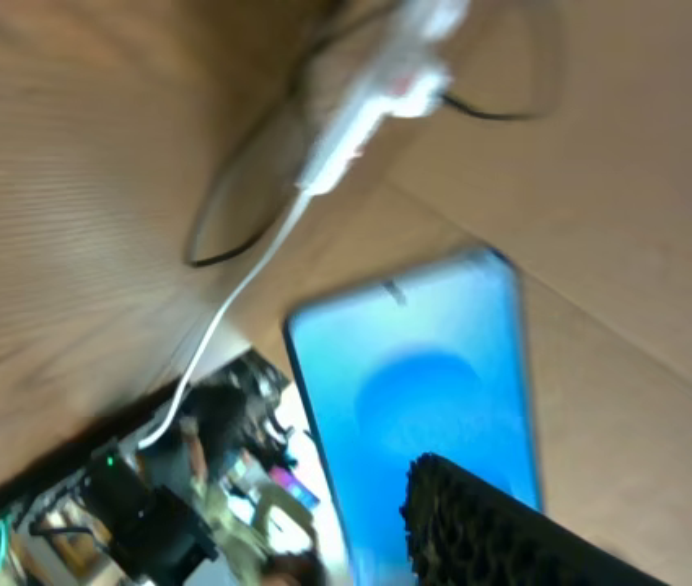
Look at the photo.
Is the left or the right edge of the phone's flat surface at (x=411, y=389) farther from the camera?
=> the right edge
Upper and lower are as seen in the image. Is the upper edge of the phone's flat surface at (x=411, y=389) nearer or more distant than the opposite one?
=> nearer
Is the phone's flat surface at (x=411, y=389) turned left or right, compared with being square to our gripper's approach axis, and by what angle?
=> left by 3 degrees
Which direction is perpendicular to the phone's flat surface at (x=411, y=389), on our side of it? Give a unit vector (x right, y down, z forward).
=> [0.24, 0.35, -0.91]
